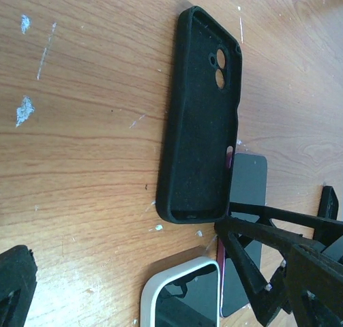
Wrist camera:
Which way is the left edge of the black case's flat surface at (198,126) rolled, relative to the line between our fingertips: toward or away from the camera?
Toward the camera
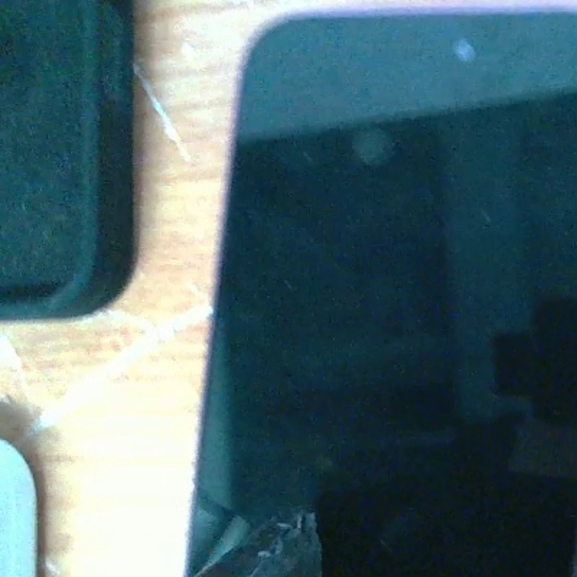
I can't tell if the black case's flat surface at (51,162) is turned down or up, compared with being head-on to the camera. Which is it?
Up
